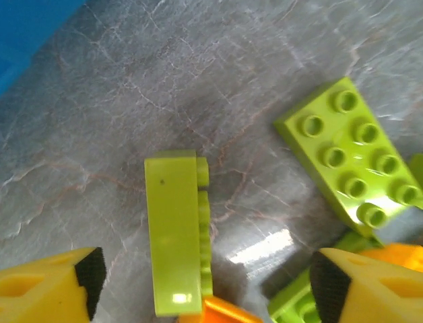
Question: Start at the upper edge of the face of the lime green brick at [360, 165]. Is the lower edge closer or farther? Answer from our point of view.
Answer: farther

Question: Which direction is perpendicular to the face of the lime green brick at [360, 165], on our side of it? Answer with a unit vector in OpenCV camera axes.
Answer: (0.04, 0.15, -0.99)

